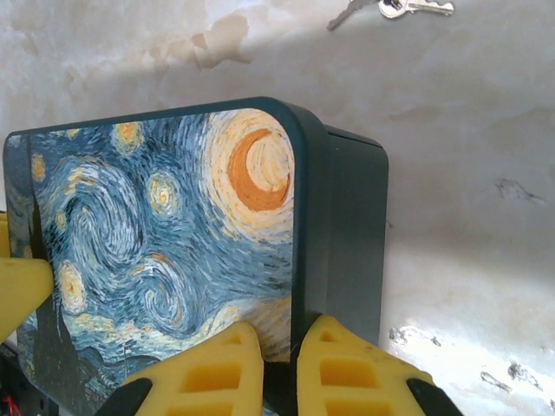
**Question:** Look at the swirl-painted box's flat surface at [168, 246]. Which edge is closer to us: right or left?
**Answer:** right

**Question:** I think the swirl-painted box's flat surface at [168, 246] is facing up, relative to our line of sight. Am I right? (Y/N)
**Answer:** N

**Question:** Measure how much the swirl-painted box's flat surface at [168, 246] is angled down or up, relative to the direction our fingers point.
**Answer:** up by 20°

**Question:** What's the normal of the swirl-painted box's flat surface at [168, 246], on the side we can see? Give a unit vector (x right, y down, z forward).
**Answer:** (-0.54, 0.08, -0.84)

